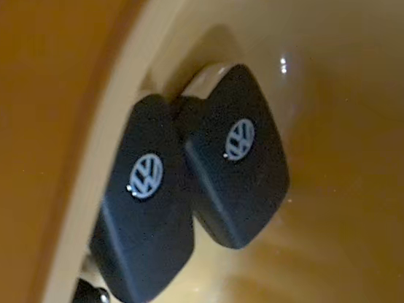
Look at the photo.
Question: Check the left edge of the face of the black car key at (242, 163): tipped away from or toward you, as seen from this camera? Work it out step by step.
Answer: Normal (right, down, forward): [0.78, 0.17, -0.60]
Result: toward

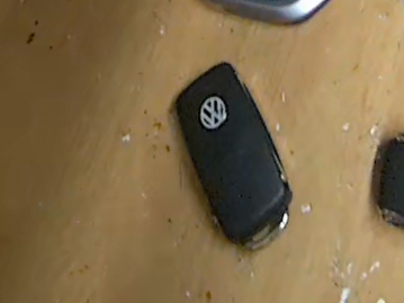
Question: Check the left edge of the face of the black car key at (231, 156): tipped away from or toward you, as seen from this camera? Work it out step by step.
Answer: Normal (right, down, forward): [-0.34, -0.21, -0.92]
Result: away

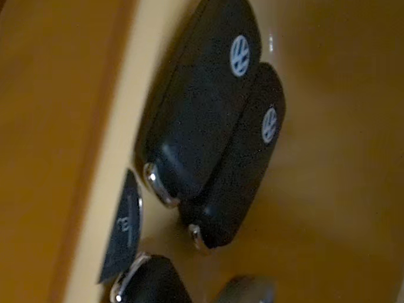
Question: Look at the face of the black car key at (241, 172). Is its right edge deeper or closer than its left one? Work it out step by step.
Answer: Normal (right, down, forward): [0.87, 0.00, -0.49]
Result: deeper

